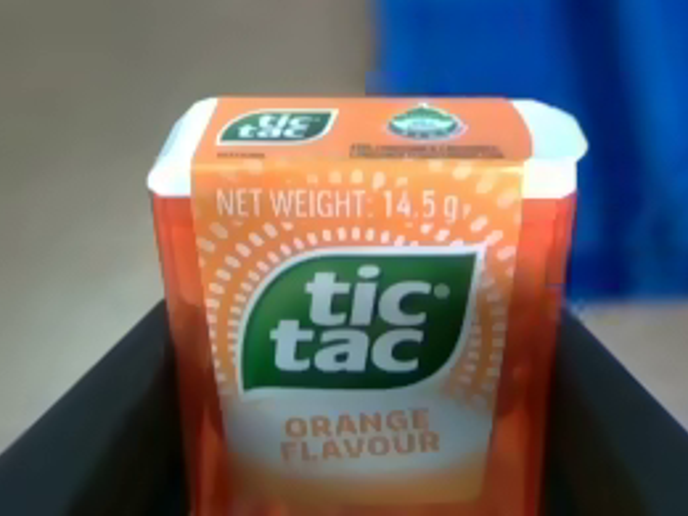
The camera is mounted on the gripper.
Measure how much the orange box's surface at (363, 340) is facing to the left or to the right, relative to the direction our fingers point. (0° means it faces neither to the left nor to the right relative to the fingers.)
To the right by 3 deg
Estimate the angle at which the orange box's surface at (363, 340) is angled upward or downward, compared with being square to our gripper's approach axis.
Upward by 13 deg
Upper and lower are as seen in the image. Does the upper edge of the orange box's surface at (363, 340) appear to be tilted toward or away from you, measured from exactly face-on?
Toward me
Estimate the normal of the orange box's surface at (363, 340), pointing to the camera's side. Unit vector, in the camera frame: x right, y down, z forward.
(-0.01, 0.47, -0.88)
